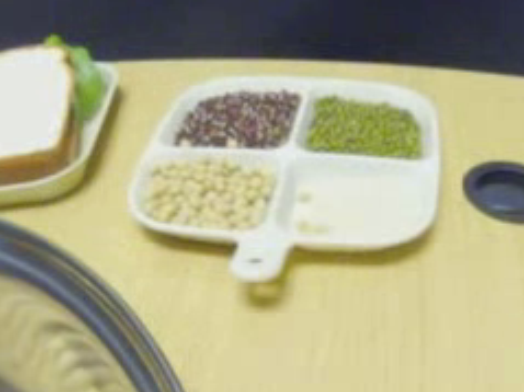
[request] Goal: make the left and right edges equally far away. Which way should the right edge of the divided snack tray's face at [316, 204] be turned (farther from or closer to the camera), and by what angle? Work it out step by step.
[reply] Normal (right, down, forward): (-0.06, -0.76, -0.64)
Result: 0 degrees
